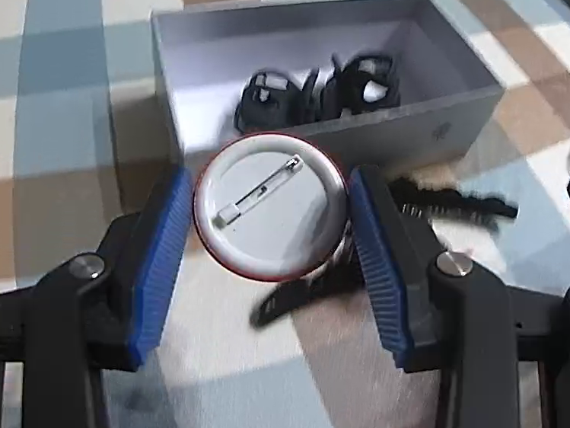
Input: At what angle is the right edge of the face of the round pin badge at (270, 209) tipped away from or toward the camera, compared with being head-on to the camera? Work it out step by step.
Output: Normal (right, down, forward): (0.07, -0.27, -0.96)
Result: away from the camera by 3 deg
